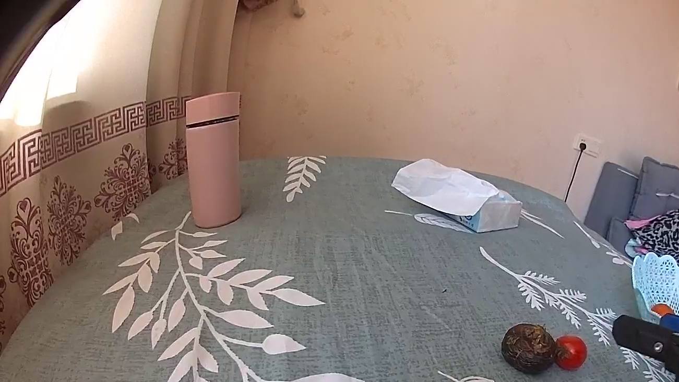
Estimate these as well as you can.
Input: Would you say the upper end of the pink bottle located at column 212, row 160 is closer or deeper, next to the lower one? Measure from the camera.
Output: Closer
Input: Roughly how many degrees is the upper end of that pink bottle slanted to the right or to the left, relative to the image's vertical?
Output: To the left by 1°
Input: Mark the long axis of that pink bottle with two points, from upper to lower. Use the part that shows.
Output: column 214, row 93 and column 216, row 227
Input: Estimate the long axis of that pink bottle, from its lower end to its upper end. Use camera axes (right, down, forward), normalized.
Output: [0.08, -0.95, -0.30]
